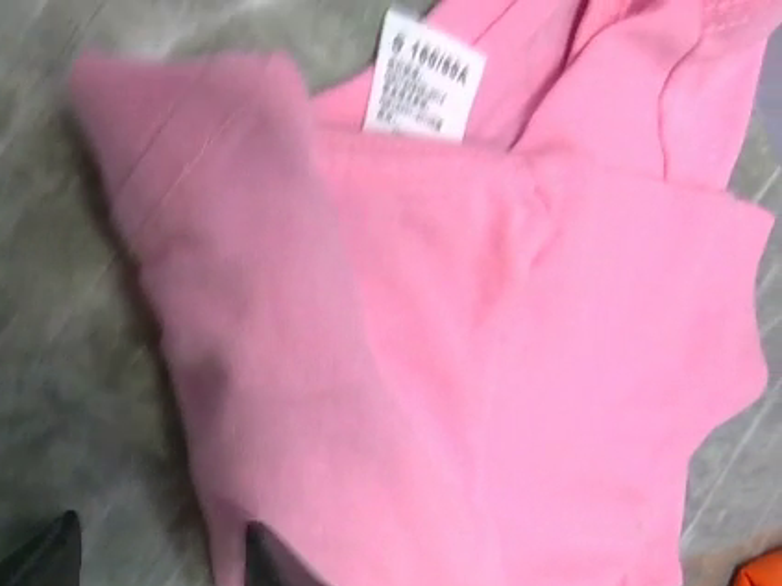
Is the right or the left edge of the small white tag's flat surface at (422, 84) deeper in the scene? Right.
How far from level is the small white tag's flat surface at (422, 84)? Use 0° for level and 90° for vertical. 5 deg.
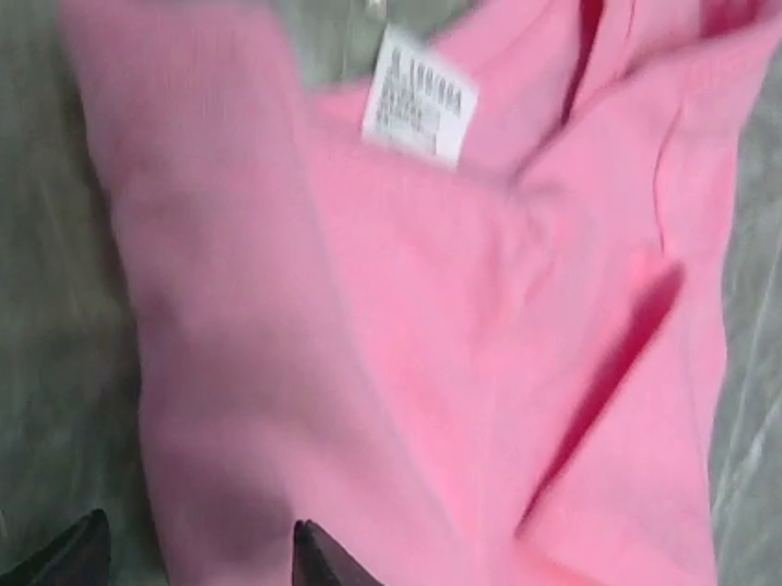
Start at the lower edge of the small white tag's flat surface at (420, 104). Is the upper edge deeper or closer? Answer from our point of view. Deeper.
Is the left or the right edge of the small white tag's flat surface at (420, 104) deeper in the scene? Right.
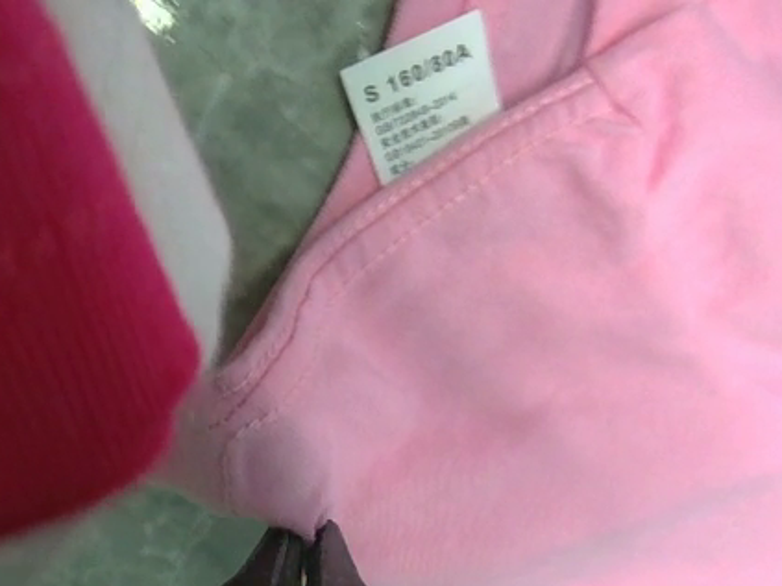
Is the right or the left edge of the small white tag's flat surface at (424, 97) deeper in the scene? Right.
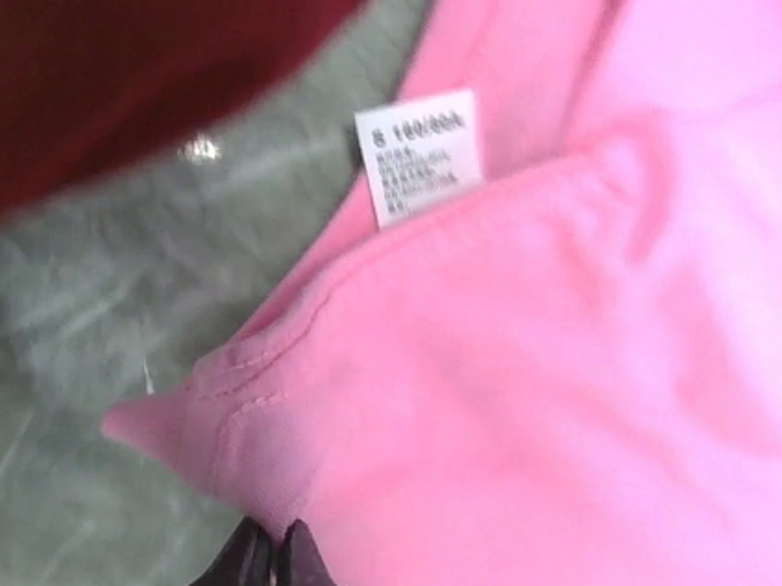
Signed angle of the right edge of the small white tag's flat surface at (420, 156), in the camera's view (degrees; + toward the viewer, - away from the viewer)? -18
